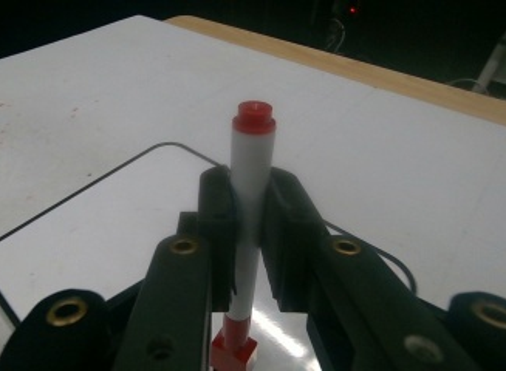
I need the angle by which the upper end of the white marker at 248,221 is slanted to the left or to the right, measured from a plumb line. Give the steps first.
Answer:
Ends: upper 255,101; lower 240,349
Axis, lower to upper (right, down, forward): [0.06, -0.89, -0.45]
Up: [0.05, -0.73, -0.68]
Result: 0°
